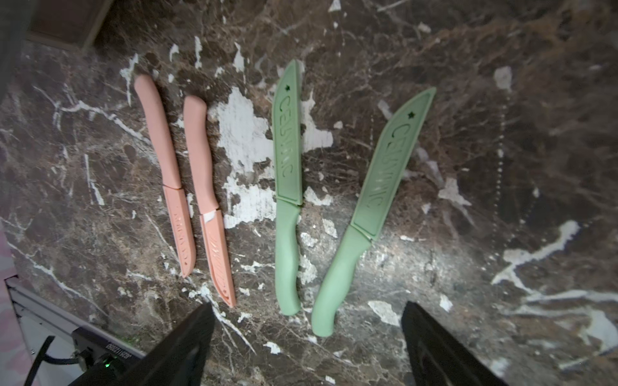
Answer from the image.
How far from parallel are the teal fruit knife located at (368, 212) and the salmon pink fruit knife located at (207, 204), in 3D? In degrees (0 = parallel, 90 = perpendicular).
24°
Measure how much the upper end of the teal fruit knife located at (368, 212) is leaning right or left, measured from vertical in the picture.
24° right
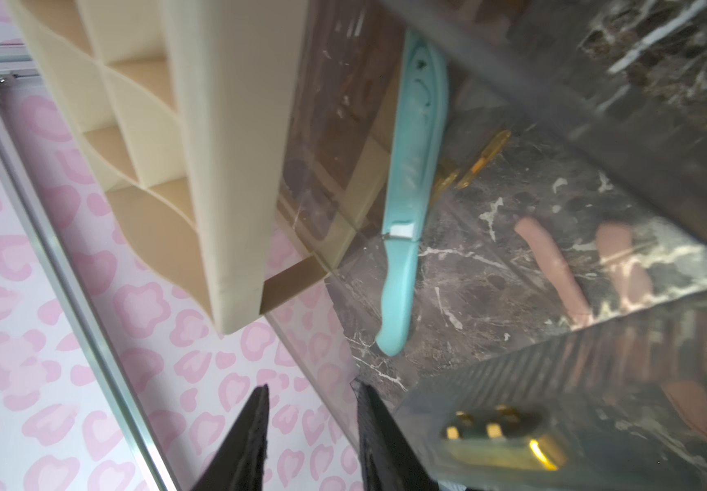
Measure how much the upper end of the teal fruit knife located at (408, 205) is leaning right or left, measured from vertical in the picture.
7° right
